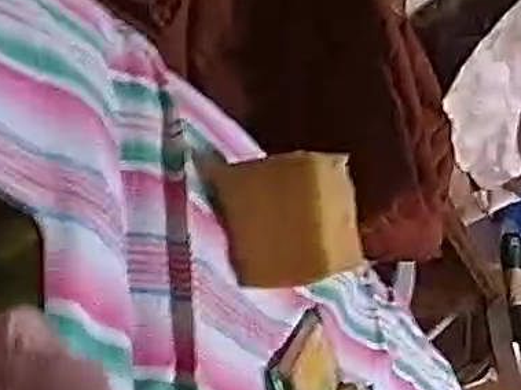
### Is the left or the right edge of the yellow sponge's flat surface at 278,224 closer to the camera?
The right edge.

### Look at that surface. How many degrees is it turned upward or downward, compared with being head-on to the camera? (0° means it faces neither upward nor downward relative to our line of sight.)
Downward by 9°.

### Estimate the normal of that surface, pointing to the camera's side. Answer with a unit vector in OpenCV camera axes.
(-0.26, 0.12, -0.96)

